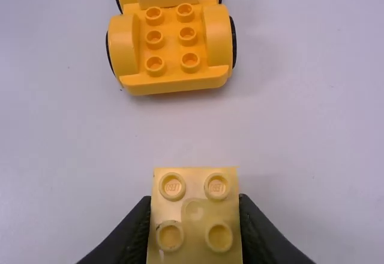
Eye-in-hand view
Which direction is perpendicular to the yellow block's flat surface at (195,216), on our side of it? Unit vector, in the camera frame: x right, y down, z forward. x=-0.05, y=-0.35, z=-0.94
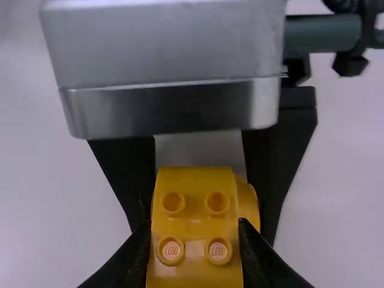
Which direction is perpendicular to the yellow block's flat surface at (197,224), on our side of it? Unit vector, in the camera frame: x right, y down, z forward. x=-0.02, y=-0.56, z=-0.83
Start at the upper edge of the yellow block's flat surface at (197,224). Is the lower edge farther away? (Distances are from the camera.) No
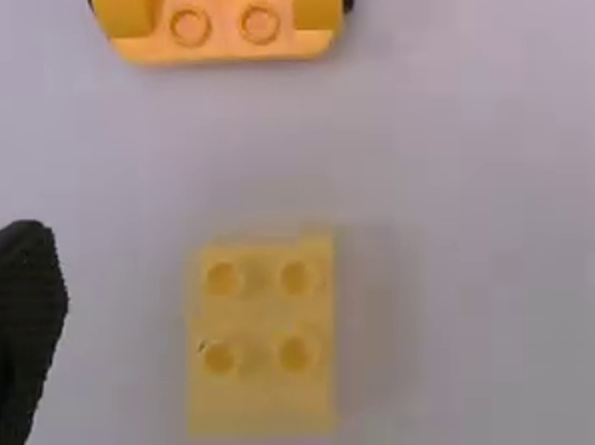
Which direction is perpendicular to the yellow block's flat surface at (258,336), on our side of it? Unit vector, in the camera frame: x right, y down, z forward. x=-0.06, y=0.10, z=-0.99
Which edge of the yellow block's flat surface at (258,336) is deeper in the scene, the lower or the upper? The lower edge
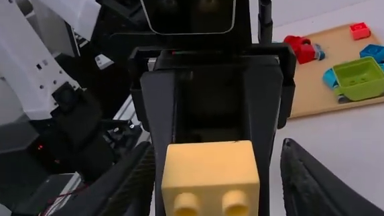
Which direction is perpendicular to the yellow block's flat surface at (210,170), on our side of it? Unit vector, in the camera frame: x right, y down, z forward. x=-0.09, y=-0.74, z=-0.67
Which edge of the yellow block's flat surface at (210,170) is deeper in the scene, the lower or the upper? The upper edge
